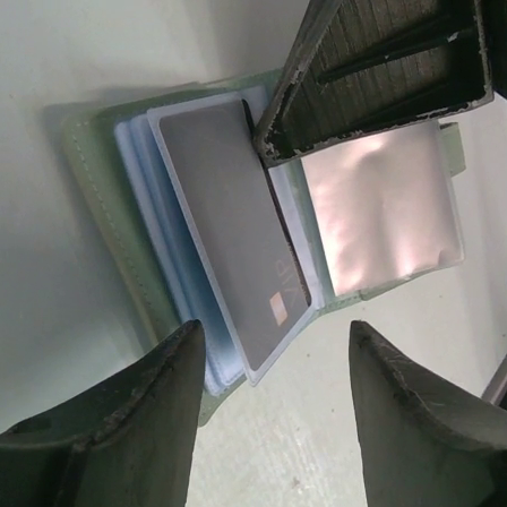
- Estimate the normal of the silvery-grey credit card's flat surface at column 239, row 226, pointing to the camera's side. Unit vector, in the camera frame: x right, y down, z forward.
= (0.78, -0.12, -0.62)
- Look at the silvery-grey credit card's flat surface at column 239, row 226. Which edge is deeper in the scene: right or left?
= Right
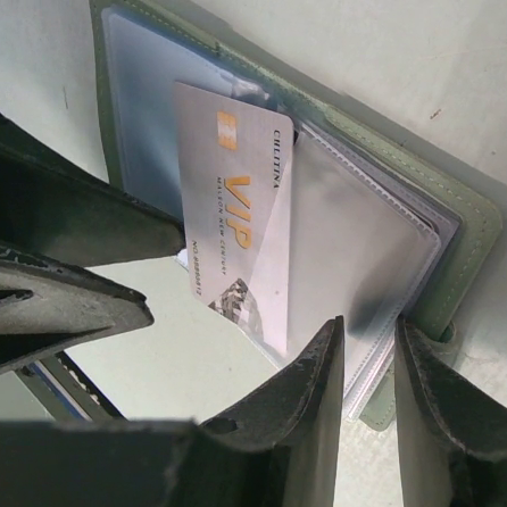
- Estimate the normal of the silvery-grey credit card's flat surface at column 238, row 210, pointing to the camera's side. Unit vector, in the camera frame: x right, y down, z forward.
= (-0.72, 0.34, -0.60)
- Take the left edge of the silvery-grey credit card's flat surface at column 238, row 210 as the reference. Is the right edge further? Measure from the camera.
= No
